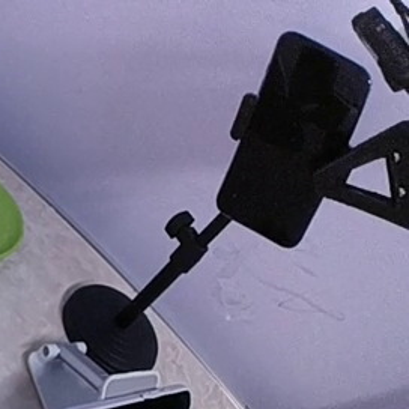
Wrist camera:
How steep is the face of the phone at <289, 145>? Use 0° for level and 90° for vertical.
89 deg
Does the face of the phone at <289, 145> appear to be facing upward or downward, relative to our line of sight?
downward
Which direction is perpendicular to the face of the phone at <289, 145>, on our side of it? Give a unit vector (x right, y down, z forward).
[-0.16, 0.32, -0.94]
